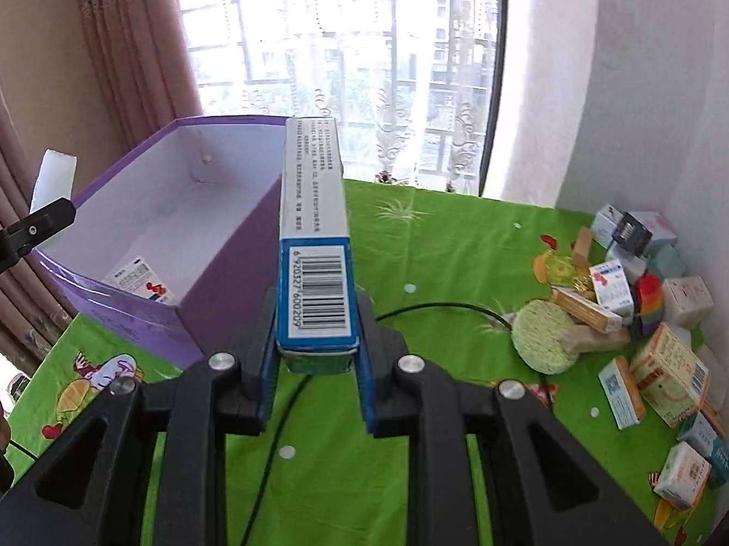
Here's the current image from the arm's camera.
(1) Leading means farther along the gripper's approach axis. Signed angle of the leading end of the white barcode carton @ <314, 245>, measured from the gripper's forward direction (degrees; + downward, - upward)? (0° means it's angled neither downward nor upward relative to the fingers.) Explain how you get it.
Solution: Ends: upper <311, 117>; lower <317, 373>
Axis, lower to upper (right, down, forward): x=-0.10, y=-0.86, z=0.49
Fingers: x=-0.13, y=-0.41, z=0.90
Result: -35
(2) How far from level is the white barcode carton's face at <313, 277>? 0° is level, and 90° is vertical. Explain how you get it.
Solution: Normal (right, down, forward): x=0.07, y=-0.52, z=-0.85
Up: x=0.01, y=-0.66, z=-0.75
Result: 10 deg.
